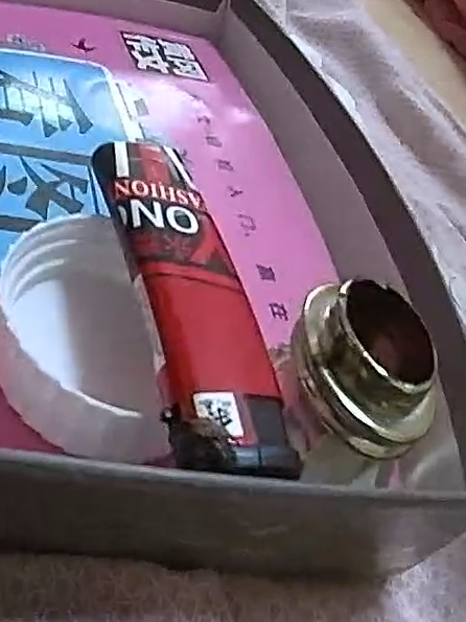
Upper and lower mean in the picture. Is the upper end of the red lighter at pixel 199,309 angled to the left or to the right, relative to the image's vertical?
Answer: Left.
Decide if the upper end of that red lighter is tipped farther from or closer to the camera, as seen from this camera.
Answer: Farther.
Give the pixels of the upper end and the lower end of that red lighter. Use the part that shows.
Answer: 130,131 and 241,494
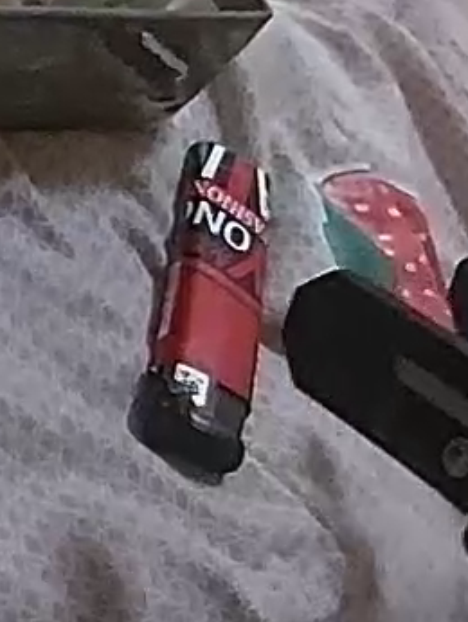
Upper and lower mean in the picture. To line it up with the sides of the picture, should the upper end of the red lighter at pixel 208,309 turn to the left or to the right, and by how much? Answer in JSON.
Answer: {"turn": "left", "degrees": 7}
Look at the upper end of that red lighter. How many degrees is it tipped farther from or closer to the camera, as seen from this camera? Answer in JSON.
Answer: {"direction": "farther", "degrees": 42}
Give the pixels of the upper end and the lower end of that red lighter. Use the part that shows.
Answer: 225,144 and 182,473
